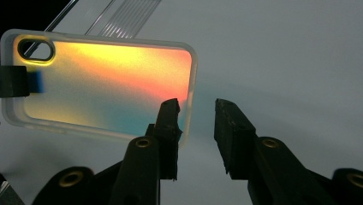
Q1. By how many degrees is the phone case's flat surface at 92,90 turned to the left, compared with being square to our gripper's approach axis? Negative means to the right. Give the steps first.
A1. Normal (right, down, forward): x=-0.05, y=0.17, z=-0.98
Fingers: x=-0.01, y=-0.31, z=0.95
Result: 4

